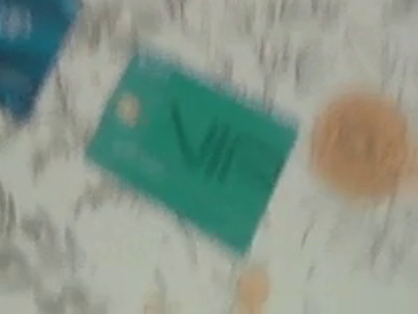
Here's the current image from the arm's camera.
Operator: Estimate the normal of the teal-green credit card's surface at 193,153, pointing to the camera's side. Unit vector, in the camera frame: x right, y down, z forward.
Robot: (-0.45, -0.11, -0.89)
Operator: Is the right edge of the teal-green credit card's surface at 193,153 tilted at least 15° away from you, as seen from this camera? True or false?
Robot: false
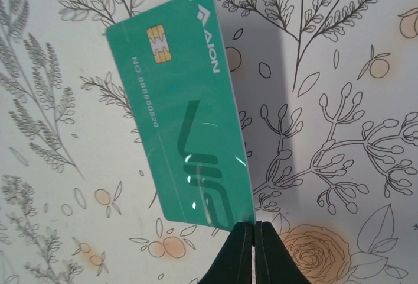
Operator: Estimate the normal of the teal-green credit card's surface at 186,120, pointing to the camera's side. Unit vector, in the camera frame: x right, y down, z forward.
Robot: (-0.50, 0.36, -0.79)
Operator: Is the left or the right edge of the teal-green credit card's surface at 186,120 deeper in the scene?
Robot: the left edge
